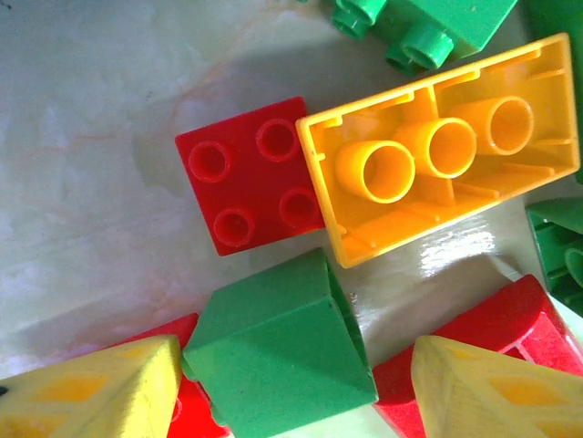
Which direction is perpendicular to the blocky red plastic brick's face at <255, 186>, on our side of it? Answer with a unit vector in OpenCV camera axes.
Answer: x=-0.03, y=0.33, z=-0.94
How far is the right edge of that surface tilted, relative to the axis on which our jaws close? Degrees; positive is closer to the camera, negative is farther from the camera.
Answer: 1
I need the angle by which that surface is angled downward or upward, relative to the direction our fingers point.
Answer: upward by 10 degrees
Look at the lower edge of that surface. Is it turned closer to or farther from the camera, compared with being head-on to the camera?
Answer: farther from the camera
